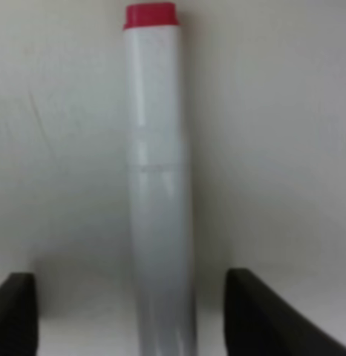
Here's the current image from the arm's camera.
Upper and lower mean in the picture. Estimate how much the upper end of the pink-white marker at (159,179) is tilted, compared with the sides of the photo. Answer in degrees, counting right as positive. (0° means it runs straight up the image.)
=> -3
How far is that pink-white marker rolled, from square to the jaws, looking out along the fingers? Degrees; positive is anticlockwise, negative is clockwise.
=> 3
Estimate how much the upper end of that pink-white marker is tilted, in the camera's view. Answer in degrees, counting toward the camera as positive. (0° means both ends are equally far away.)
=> 10
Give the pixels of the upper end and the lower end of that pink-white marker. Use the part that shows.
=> (151,2) and (168,355)
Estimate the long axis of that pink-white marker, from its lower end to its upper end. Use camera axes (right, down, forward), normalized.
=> [-0.04, -0.99, -0.15]
